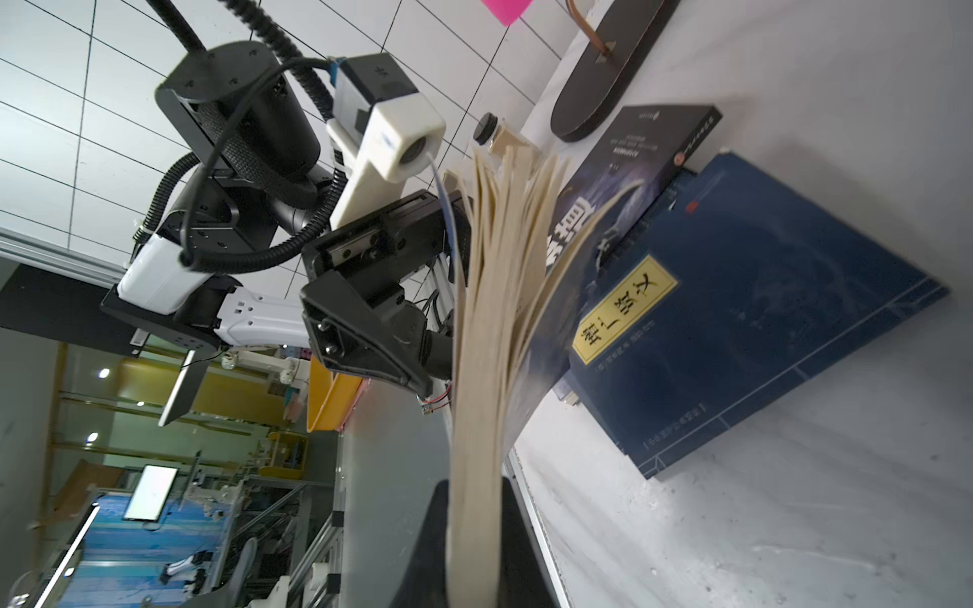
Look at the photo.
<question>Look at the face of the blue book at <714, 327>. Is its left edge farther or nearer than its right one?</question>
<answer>farther</answer>
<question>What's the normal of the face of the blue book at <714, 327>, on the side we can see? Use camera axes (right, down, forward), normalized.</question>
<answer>x=-0.71, y=-0.11, z=-0.70</answer>
